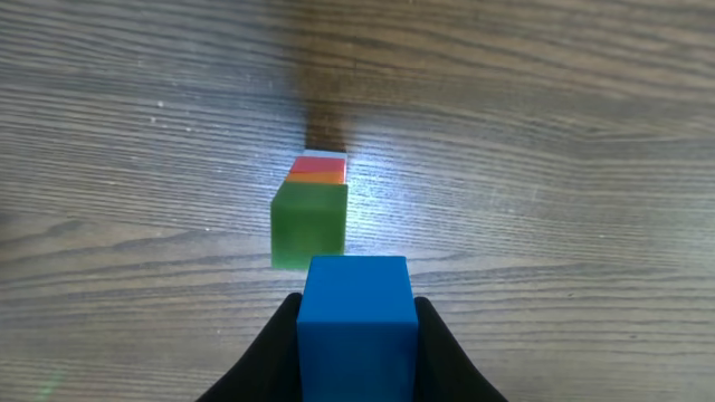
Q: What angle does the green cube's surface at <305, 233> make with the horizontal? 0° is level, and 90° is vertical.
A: 2 degrees
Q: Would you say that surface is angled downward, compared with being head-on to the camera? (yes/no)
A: yes
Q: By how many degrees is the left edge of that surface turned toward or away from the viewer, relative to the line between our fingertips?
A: 3 degrees toward
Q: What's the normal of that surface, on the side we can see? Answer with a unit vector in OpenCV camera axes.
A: x=0.04, y=0.32, z=-0.95
